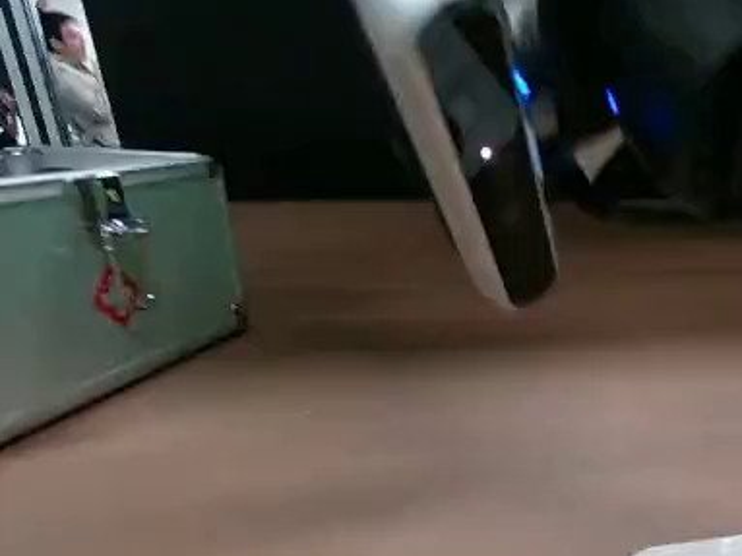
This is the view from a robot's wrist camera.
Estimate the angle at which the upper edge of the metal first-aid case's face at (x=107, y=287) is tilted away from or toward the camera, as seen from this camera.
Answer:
3 degrees toward
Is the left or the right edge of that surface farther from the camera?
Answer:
right
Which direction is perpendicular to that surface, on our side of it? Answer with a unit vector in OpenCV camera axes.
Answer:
x=0.90, y=0.05, z=-0.43
